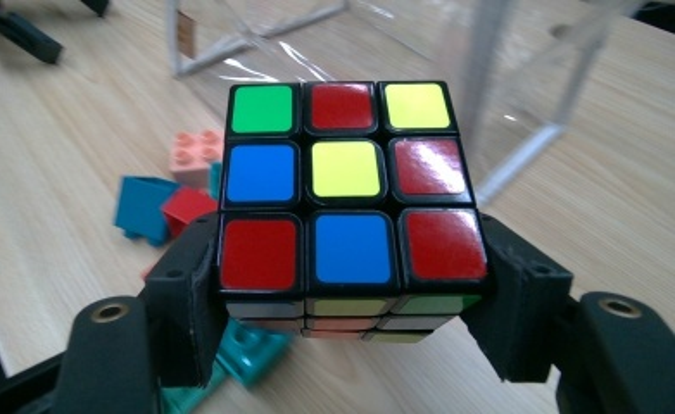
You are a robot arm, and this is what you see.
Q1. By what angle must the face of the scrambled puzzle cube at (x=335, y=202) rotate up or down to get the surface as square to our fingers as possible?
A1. turn it down by 43 deg

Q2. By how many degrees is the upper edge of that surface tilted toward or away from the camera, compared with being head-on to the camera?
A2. away by 27 deg

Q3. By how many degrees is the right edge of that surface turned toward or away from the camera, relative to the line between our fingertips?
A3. toward by 1 deg

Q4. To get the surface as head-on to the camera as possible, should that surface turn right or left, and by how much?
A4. turn it left by 3 deg

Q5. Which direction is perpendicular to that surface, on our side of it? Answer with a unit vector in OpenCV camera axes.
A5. x=0.05, y=-0.44, z=-0.90

